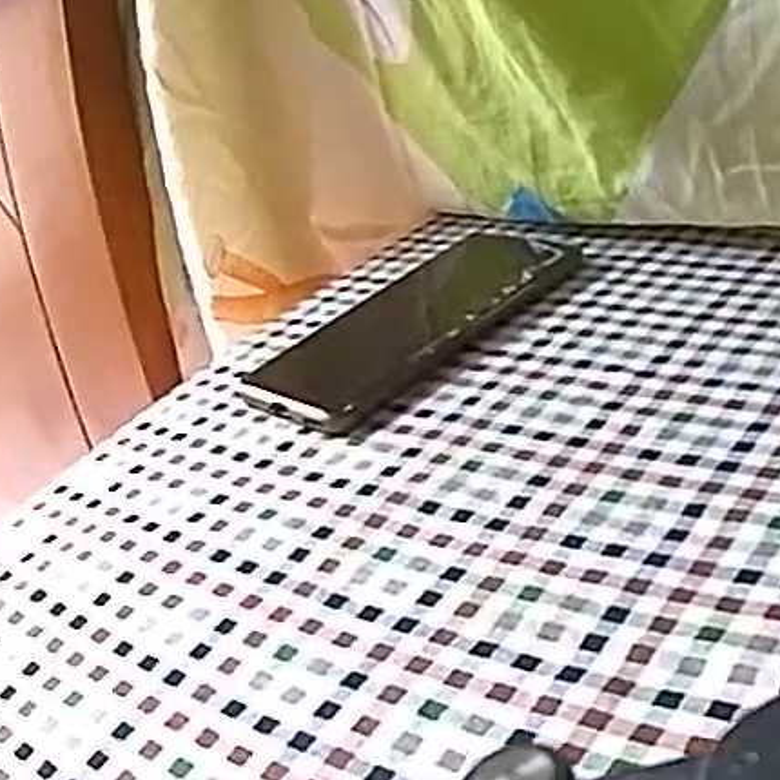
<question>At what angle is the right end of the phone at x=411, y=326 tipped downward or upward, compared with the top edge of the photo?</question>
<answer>Upward by 33 degrees.</answer>
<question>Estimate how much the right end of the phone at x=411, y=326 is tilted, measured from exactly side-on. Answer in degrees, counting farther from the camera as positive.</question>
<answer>33</answer>
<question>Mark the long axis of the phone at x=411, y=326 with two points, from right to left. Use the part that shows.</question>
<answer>x=566, y=229 and x=261, y=427</answer>
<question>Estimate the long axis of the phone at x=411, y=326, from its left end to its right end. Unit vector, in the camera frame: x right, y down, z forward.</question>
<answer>(0.73, -0.47, 0.49)</answer>
